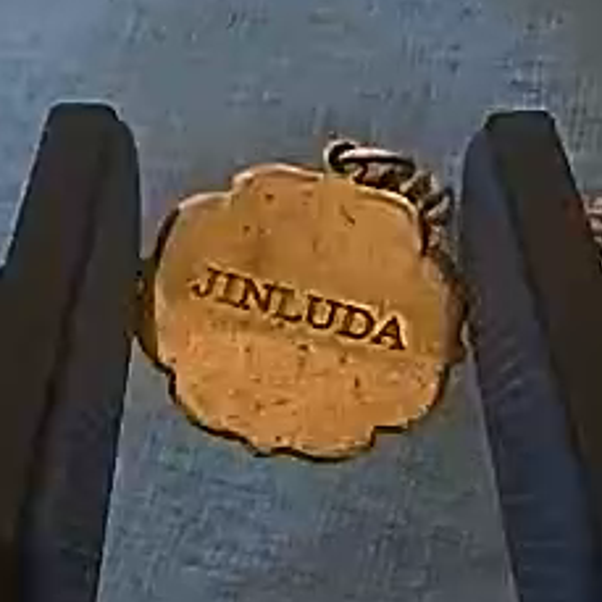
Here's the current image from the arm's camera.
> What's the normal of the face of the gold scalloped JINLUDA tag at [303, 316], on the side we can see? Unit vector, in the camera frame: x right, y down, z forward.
[-0.07, -0.10, -0.99]
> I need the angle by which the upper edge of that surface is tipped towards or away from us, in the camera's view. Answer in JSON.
{"direction": "away", "degrees": 5}
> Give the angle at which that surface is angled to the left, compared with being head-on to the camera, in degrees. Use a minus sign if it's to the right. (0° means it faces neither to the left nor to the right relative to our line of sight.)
4
